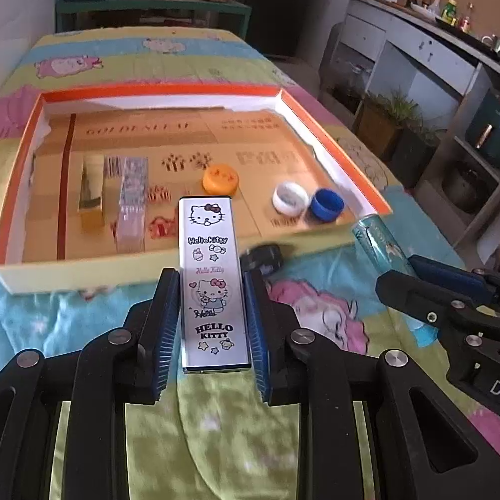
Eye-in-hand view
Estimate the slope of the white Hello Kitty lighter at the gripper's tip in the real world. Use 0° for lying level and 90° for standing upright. 9°.
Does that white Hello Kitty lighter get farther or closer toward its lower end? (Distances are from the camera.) Closer.
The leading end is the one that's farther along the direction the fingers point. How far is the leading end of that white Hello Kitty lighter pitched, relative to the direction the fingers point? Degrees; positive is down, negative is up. -38
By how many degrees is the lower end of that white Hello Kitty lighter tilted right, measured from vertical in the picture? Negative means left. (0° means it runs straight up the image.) 3
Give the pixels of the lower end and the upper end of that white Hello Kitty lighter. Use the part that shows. [216, 371] and [206, 196]
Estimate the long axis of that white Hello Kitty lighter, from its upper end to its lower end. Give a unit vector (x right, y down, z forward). x=0.12, y=0.89, z=-0.44
